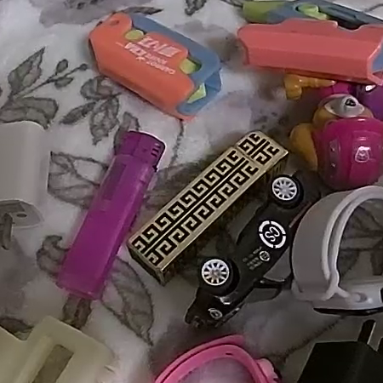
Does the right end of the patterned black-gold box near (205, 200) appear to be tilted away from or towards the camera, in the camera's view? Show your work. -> Ends: right (273, 135); left (138, 265)
Axis, left to right (right, down, forward): [0.68, -0.65, 0.34]
Result: Away
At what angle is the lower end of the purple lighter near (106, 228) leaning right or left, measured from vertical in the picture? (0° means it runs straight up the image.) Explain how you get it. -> Ends: lower (63, 322); upper (150, 134)
Result: Left by 25 degrees
